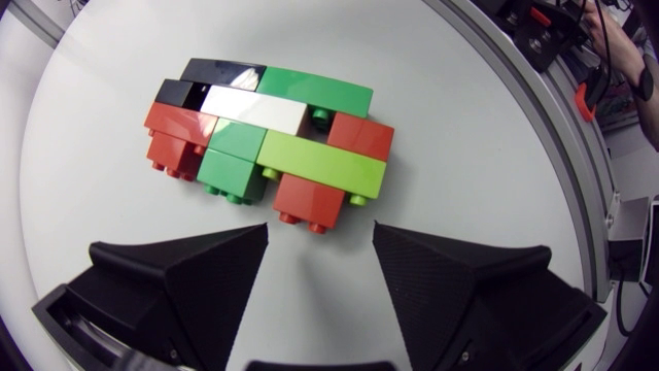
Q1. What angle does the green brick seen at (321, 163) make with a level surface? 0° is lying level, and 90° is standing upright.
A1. 0 deg

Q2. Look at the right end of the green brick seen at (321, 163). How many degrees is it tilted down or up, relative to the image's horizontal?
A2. Down by 17 deg

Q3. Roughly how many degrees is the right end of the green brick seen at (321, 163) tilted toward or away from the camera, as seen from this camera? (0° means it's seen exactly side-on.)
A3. Toward the camera by 7 deg

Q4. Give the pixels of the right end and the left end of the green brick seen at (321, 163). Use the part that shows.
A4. (381, 182) and (261, 145)

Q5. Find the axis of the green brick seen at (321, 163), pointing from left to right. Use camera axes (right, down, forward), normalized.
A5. [0.95, 0.30, -0.06]

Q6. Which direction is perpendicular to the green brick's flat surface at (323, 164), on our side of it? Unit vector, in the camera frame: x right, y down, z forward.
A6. [-0.02, -0.12, -0.99]

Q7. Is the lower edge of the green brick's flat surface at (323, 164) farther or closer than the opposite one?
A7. Closer

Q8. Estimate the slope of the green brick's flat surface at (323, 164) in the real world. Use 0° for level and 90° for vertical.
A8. 0 deg

